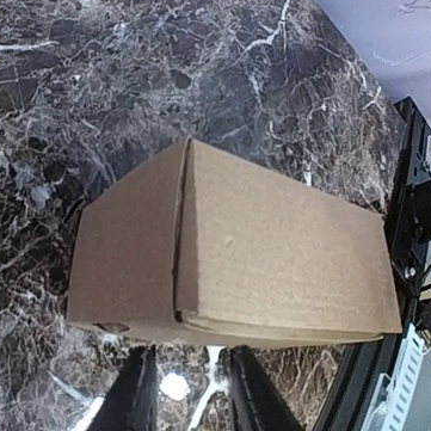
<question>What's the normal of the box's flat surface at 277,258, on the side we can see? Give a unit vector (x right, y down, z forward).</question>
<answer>x=0.59, y=-0.31, z=-0.75</answer>
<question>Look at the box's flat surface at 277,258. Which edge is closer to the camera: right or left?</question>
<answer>The left edge.</answer>
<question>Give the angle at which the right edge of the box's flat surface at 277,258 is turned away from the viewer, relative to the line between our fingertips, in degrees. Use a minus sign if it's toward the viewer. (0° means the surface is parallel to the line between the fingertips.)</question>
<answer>34</answer>
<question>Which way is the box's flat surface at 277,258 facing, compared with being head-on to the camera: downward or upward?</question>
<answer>Upward.</answer>
